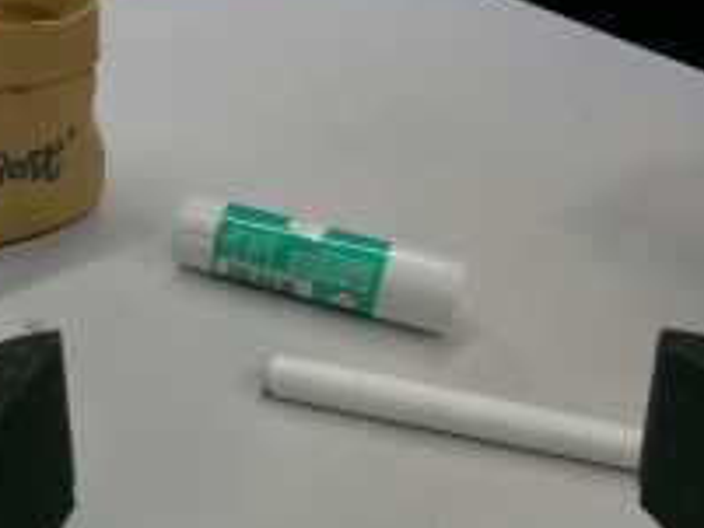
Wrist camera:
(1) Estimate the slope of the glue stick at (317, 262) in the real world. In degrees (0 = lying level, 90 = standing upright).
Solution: 1°
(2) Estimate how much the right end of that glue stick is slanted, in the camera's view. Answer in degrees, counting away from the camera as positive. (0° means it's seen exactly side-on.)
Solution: -6
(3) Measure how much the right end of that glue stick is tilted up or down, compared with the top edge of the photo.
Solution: down by 14°
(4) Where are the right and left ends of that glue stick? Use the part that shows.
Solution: (459, 299) and (176, 226)
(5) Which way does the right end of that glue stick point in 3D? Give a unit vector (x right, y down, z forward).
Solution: (0.97, 0.25, -0.06)
